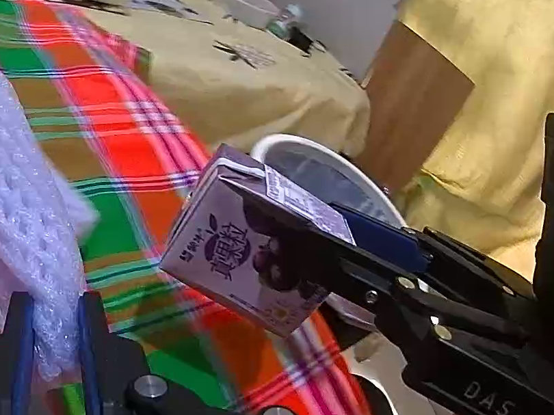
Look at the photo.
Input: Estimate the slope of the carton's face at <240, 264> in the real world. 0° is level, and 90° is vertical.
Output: 82 deg
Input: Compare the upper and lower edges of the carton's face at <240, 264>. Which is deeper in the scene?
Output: the lower edge
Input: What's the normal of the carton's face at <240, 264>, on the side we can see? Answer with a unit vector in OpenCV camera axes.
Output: [-0.01, 0.43, -0.90]
